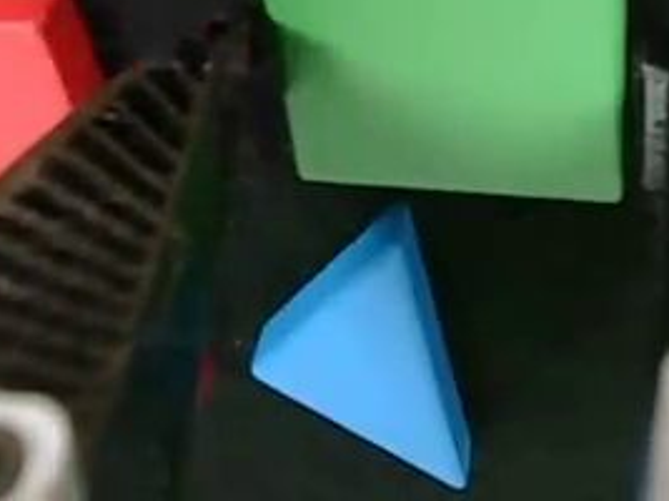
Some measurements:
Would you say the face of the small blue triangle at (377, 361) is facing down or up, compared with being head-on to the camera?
down
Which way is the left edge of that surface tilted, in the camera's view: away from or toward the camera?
away
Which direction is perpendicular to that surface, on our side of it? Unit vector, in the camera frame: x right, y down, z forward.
x=-0.21, y=0.71, z=-0.67
